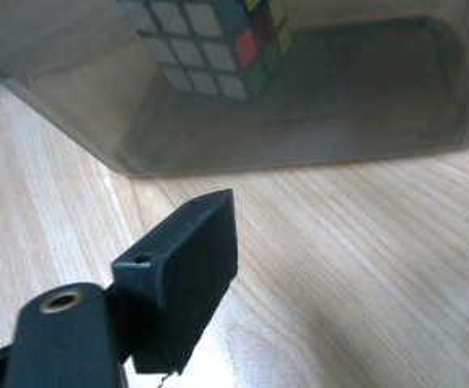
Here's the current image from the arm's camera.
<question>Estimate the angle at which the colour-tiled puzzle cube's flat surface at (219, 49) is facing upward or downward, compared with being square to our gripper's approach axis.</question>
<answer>42 degrees downward</answer>
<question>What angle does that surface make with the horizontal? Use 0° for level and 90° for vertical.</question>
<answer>84 degrees</answer>
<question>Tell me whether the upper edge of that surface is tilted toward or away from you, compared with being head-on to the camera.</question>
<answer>Toward me</answer>
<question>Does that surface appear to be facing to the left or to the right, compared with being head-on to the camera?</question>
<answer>To the left</answer>
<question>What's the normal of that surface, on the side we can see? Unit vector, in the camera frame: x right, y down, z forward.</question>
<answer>[-0.12, 0.87, -0.48]</answer>
